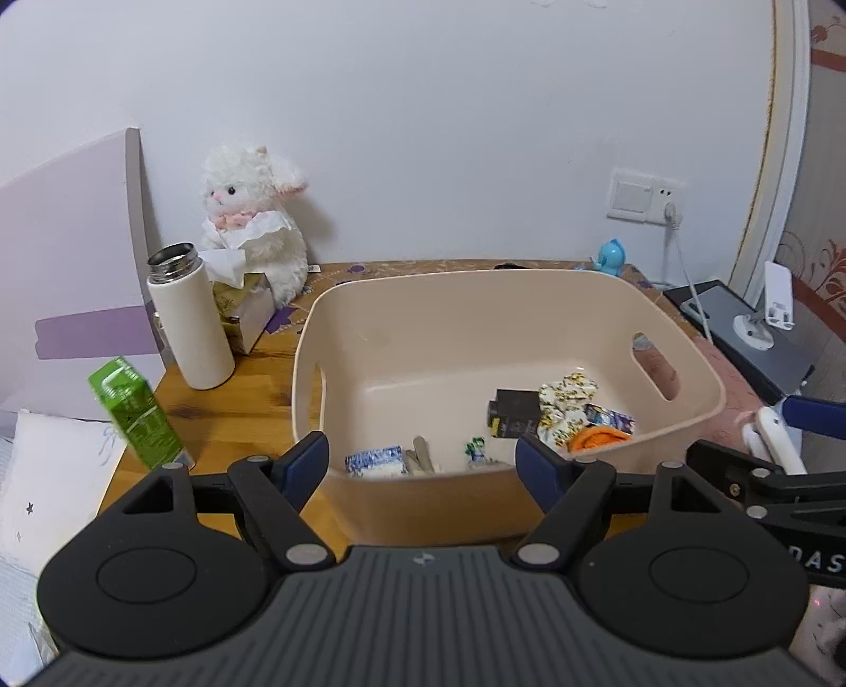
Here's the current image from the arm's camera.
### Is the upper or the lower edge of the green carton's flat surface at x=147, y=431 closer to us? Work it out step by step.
Normal (right, down, forward): [0.86, 0.29, -0.42]
Result: upper

